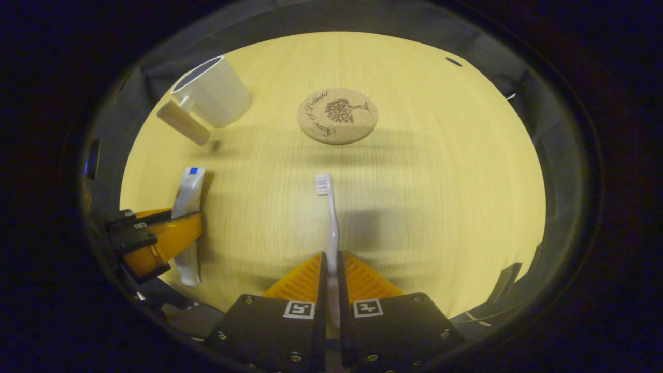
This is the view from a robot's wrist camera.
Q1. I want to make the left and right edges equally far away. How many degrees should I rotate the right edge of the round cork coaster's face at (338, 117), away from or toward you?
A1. Turn it toward me by 5 degrees

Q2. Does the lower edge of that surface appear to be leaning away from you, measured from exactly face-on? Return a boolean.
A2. False

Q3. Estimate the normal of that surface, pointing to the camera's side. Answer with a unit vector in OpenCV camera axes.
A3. [0.03, -0.20, -0.98]

